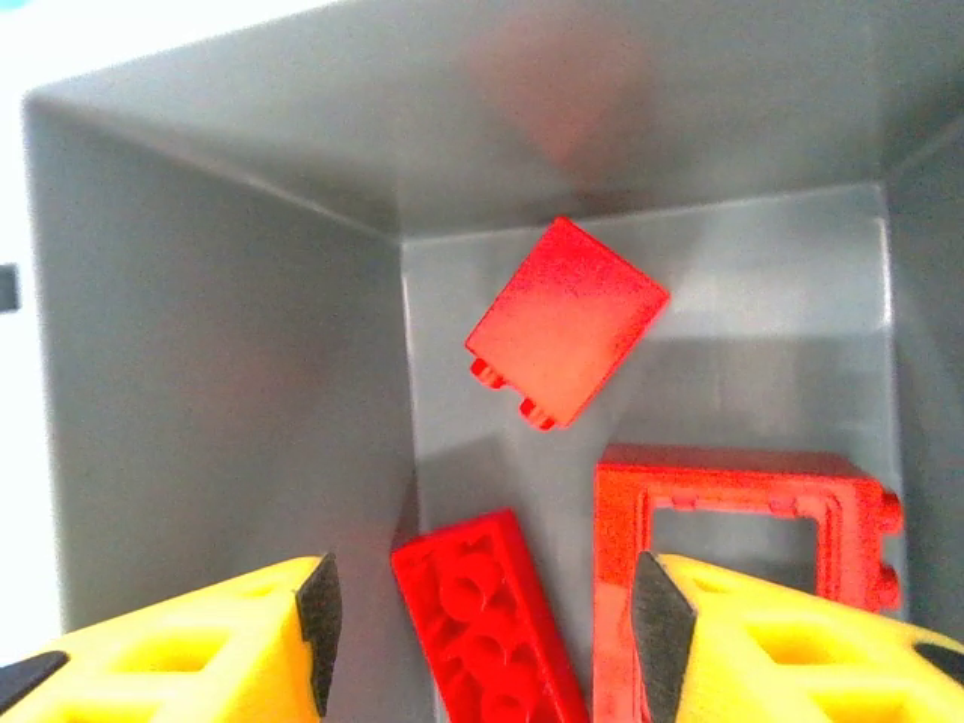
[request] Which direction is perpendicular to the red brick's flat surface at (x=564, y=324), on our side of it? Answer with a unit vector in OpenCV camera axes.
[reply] [-0.30, 0.03, -0.95]
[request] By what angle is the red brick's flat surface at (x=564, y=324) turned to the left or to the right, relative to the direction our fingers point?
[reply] 19° to the left.
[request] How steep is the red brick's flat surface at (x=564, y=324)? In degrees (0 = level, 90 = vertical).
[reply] 1°.
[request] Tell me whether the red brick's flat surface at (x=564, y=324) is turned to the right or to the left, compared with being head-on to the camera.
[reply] To the left.
